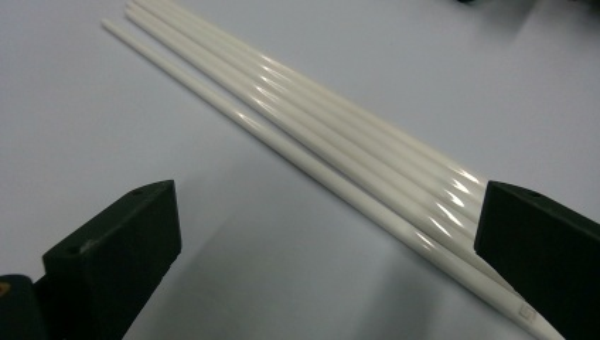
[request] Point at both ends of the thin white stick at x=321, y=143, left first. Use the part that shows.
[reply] x=130, y=6 and x=512, y=282
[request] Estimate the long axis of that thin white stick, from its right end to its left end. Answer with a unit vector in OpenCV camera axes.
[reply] x=-0.78, y=-0.59, z=0.22
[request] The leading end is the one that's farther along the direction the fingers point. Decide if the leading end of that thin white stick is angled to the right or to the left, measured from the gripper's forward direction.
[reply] left
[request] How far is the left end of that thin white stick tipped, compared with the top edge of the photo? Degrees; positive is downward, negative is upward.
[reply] -36
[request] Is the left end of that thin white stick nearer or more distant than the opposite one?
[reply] more distant
